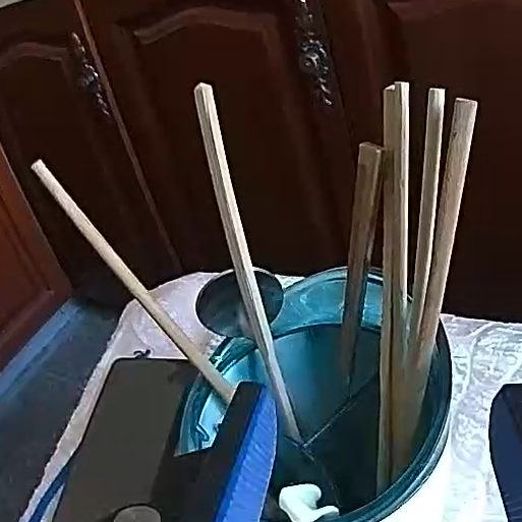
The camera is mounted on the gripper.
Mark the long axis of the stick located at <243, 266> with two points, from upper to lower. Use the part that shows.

<199, 83> and <295, 446>

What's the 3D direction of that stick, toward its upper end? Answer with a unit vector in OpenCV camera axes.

x=-0.22, y=-0.87, z=-0.43

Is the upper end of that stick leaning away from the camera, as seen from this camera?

No

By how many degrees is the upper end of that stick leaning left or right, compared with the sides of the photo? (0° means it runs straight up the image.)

15° left

